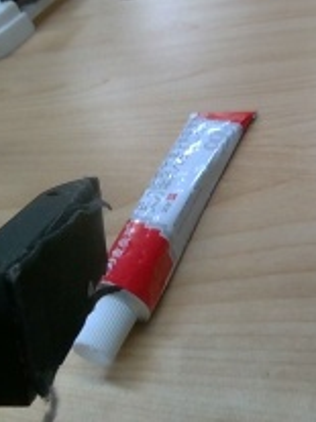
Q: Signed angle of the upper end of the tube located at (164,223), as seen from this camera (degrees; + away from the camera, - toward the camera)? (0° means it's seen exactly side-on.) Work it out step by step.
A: Ends: upper (229,99); lower (93,361)
Axis, lower to upper (right, down, forward): x=0.38, y=-0.71, z=0.59
Result: 40
